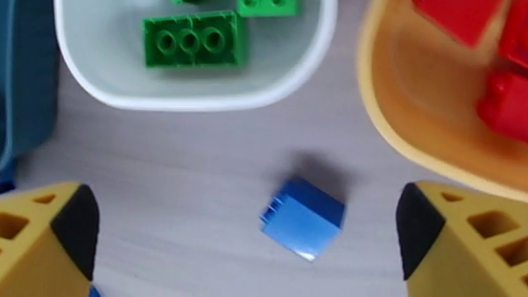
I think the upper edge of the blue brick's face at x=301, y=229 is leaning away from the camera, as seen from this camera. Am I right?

No

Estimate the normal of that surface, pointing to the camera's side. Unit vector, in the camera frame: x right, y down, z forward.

(-0.30, 0.28, -0.91)

